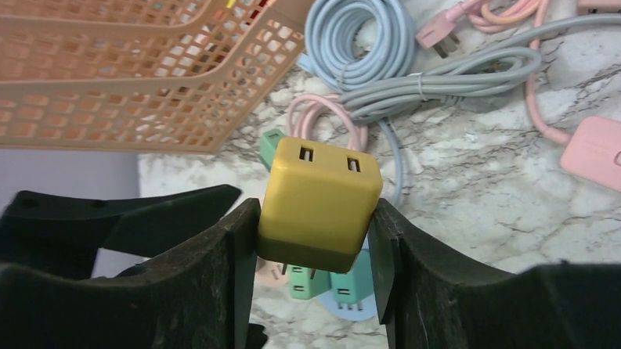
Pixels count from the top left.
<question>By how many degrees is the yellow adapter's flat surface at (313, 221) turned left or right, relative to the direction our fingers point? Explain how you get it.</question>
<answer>Normal (right, down, forward): x=-0.04, y=0.49, z=-0.87
Fingers: x=0.03, y=-0.79, z=0.61
Result: 0 degrees</answer>
